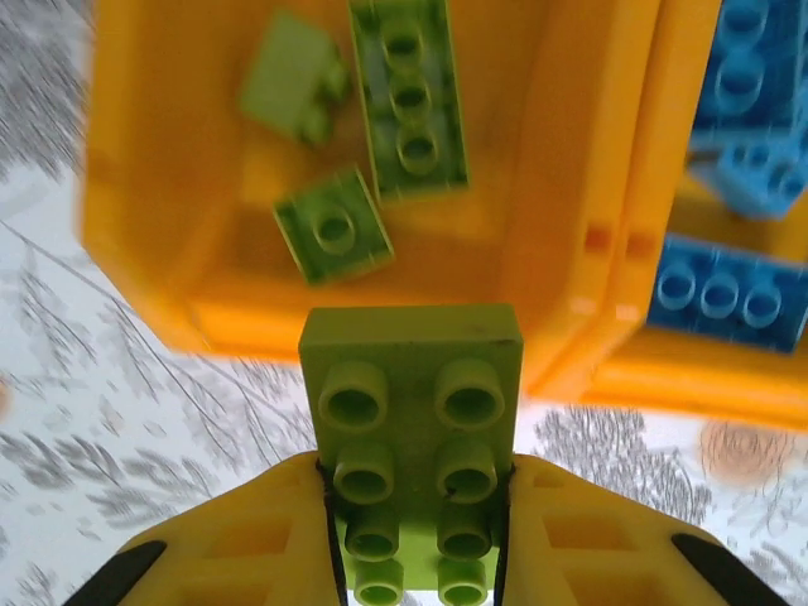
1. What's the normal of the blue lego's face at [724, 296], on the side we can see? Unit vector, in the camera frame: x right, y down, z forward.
(0.01, 0.11, -0.99)
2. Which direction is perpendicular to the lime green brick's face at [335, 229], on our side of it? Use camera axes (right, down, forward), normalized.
(0.01, 0.09, -1.00)
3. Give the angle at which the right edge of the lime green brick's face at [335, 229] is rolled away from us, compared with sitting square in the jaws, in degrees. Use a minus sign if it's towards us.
2
